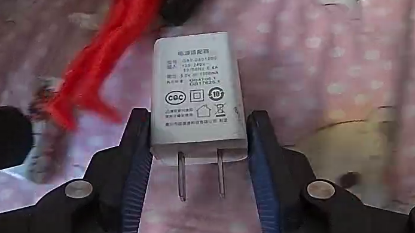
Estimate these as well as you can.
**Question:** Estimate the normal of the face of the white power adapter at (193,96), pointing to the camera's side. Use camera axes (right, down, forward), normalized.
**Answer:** (-0.14, -0.40, -0.91)

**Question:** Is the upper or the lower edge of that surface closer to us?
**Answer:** Lower

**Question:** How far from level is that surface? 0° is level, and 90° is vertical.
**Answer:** 6°

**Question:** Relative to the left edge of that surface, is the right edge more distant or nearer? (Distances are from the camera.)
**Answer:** Nearer

